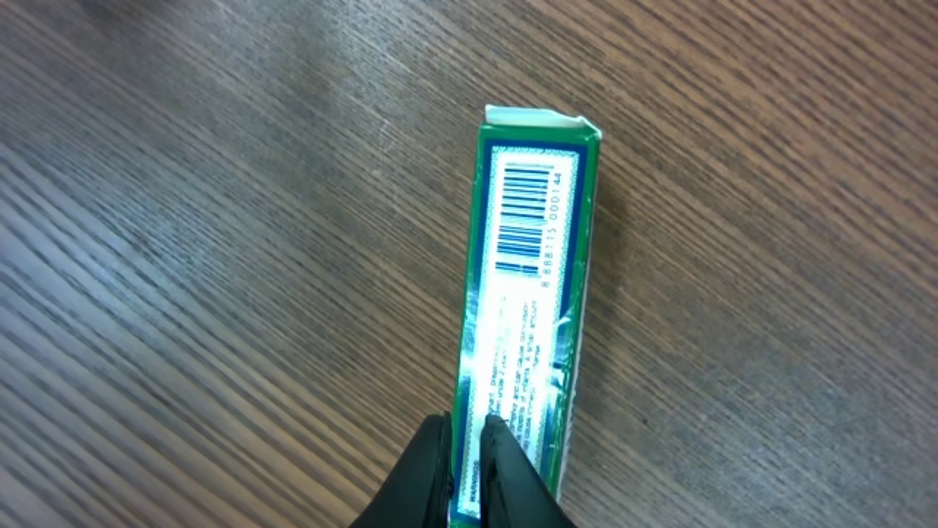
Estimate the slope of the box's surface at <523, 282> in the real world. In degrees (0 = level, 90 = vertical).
4 deg.
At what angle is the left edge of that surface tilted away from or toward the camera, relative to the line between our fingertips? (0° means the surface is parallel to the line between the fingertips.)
Away by 6 deg.
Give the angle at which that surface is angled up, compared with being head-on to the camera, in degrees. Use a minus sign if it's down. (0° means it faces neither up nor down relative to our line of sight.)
-5
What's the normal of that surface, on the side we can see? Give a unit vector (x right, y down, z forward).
(-0.09, 0.04, -0.99)
